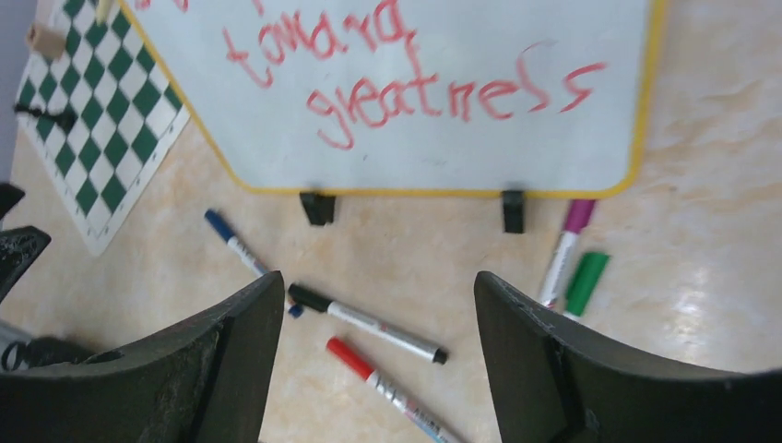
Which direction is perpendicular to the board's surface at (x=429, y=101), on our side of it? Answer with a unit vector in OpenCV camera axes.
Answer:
x=-0.34, y=0.67, z=-0.66
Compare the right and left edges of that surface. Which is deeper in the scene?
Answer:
left
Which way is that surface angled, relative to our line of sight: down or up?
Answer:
down
